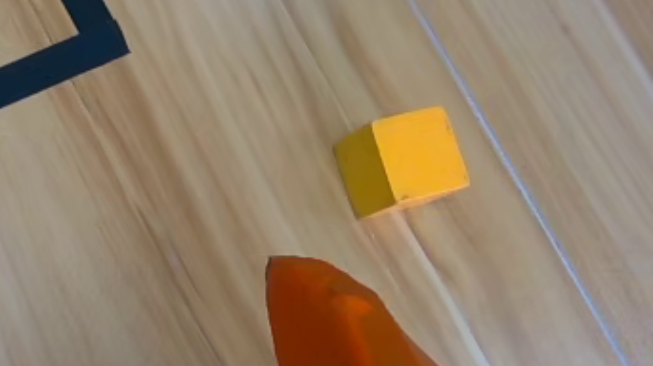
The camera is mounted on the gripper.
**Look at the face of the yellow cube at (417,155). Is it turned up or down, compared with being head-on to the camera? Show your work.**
Normal (right, down, forward): x=0.41, y=-0.23, z=-0.88
Result: Up.

